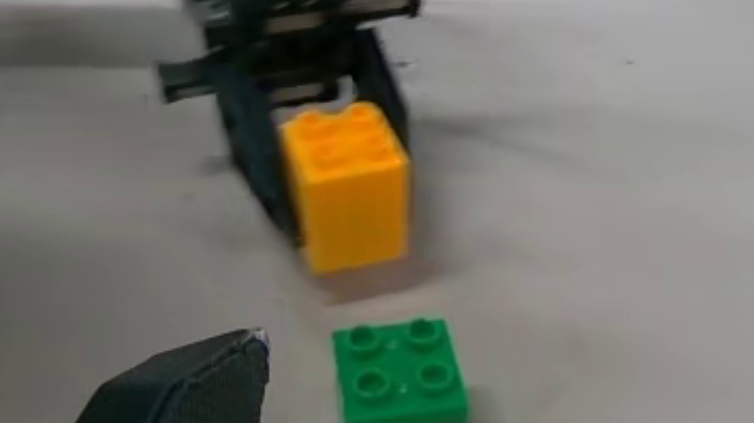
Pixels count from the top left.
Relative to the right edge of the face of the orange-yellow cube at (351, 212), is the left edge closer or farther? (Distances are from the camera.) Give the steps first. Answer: Normal (right, down, forward): [0.24, 0.63, -0.74]
Result: closer
